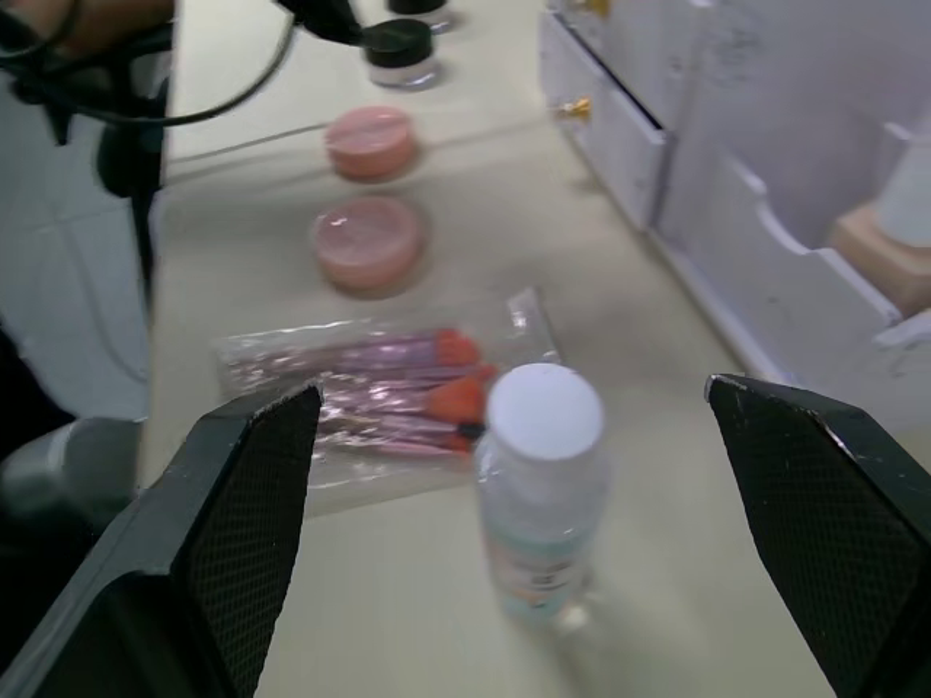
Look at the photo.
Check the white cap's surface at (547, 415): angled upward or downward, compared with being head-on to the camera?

upward

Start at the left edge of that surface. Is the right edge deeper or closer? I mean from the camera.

closer

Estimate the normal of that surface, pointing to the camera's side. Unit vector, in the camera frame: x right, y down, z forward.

x=-0.59, y=-0.41, z=-0.70

